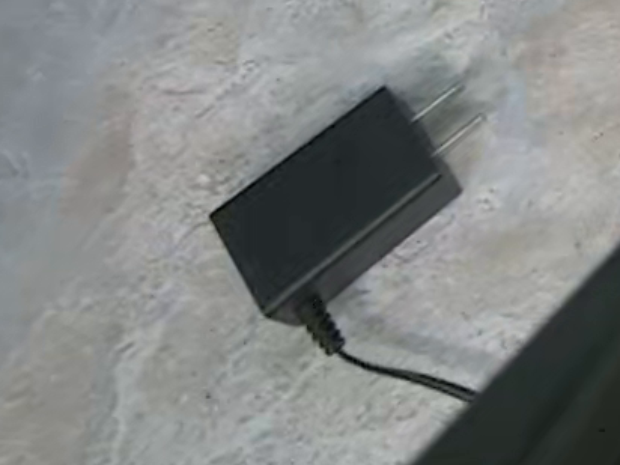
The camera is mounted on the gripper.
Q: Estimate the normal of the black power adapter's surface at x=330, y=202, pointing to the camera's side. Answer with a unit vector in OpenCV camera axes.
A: [-0.33, -0.20, -0.92]
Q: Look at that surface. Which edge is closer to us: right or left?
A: The right edge
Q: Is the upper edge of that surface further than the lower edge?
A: Yes
